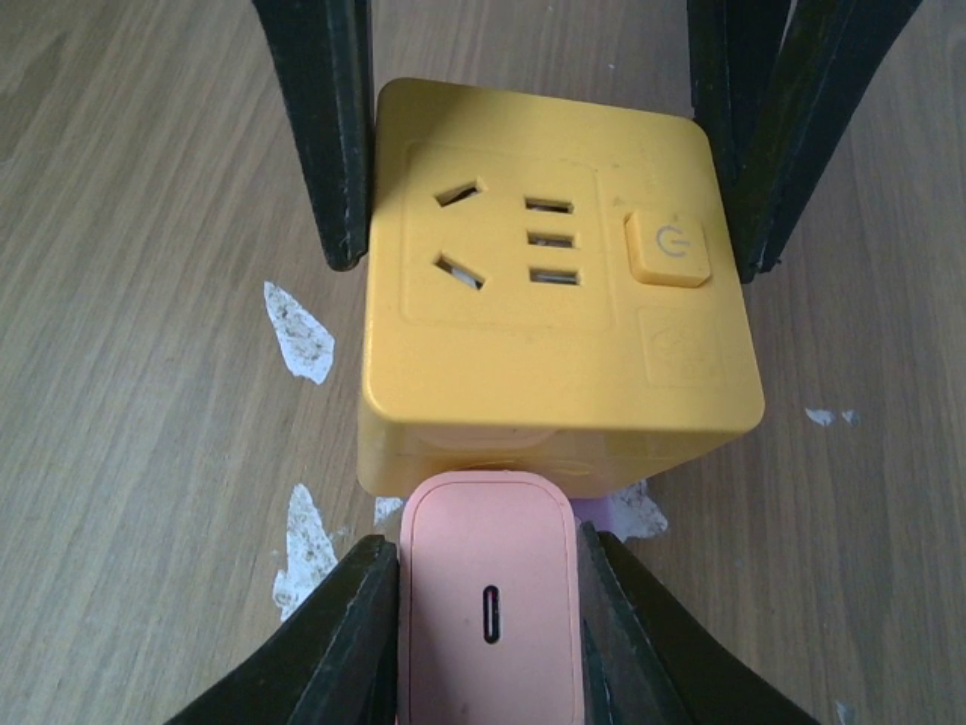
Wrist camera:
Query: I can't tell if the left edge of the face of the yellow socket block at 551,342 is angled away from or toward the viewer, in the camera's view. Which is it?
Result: toward
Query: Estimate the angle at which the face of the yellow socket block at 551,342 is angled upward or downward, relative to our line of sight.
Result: 24° up
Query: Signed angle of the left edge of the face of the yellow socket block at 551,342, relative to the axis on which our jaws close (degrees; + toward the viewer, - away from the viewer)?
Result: 11
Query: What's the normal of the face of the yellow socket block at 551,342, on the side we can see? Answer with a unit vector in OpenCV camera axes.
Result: (0.18, -0.36, -0.91)
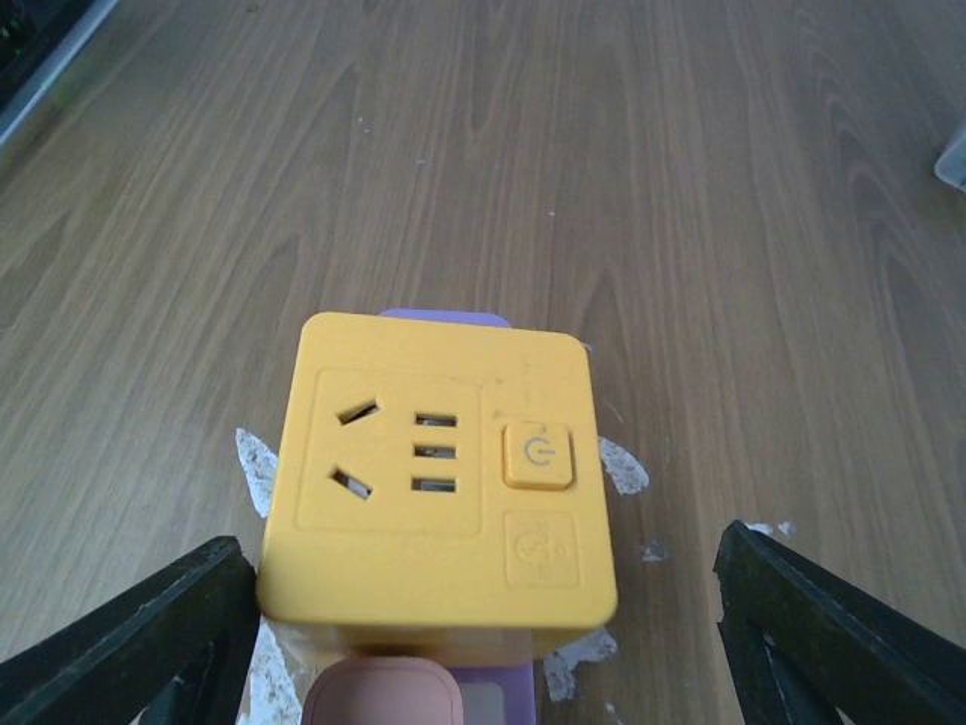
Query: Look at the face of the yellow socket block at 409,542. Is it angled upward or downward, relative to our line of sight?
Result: up
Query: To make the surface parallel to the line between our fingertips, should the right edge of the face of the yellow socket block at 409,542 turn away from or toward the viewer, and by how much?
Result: turn it 10° toward the viewer
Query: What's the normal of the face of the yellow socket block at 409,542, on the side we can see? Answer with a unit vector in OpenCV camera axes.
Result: (0.15, -0.53, -0.84)
